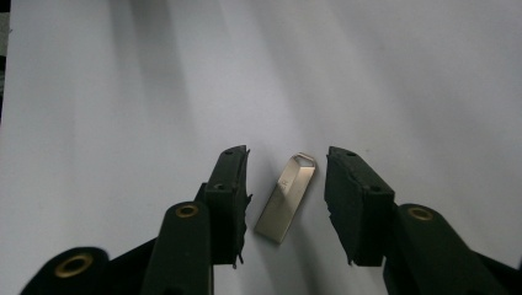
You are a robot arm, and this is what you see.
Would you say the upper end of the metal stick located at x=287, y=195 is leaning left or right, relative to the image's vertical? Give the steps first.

Ends: upper x=306, y=154; lower x=267, y=238
Result: Right.

